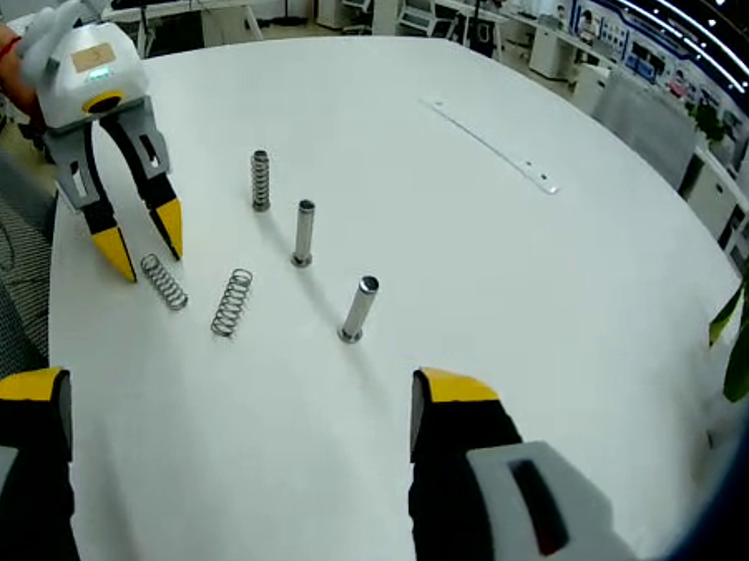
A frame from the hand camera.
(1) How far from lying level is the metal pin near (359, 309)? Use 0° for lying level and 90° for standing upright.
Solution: 90 degrees.
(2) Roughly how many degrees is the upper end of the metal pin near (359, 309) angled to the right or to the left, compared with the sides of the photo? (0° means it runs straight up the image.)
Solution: Right by 22 degrees.
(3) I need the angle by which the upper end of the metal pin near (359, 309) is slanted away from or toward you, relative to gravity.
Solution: 0 degrees.
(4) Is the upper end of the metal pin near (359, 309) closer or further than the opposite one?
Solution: Closer.
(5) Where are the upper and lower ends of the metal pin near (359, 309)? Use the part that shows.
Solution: (372, 276) and (346, 342)
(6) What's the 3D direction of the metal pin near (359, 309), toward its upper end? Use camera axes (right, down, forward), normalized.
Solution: x=0.23, y=-0.61, z=-0.76
